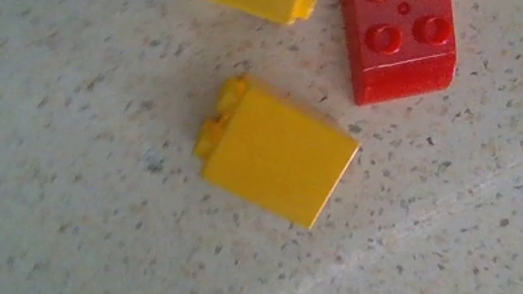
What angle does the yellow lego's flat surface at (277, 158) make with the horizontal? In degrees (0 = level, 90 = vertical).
1 degree
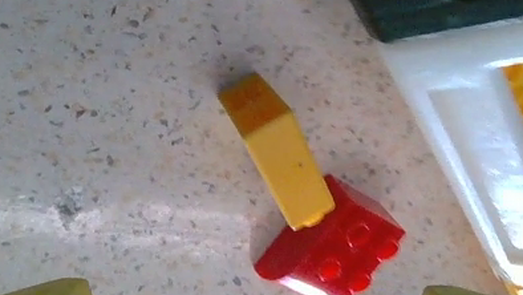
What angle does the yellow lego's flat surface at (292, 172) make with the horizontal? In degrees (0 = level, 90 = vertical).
0 degrees
